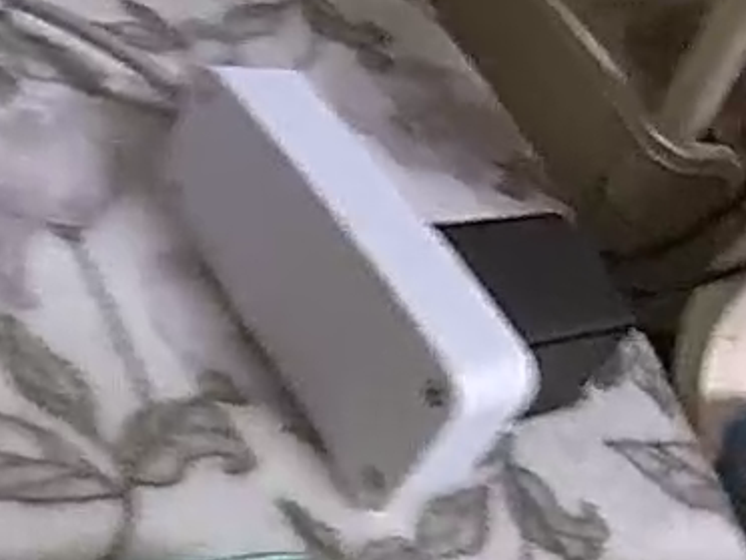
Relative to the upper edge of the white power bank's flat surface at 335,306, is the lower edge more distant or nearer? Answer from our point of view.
More distant.
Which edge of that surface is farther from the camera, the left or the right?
Left.
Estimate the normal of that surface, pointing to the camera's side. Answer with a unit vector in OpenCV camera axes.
[-0.70, 0.11, -0.71]
